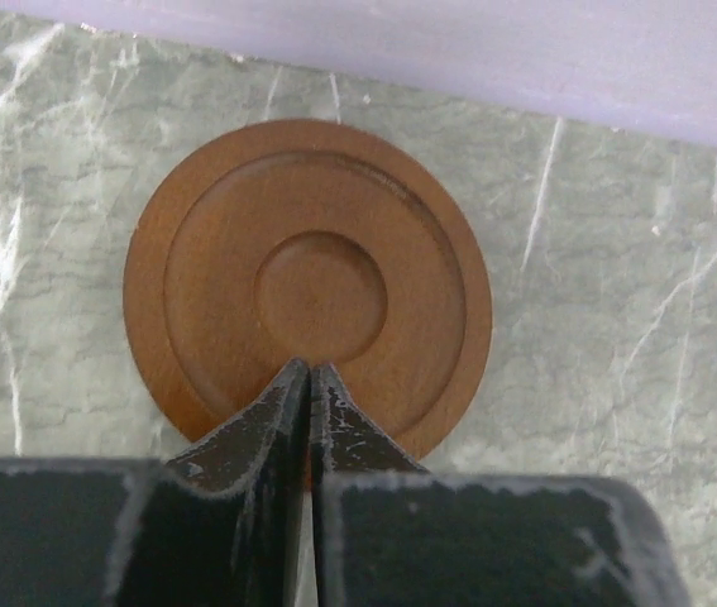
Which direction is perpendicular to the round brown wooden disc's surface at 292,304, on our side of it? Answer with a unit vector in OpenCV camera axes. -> (0.32, -0.14, -0.94)
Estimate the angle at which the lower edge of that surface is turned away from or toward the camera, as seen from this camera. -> 8 deg toward
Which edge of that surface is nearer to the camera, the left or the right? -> left
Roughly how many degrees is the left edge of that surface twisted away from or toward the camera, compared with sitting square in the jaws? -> 16 deg toward
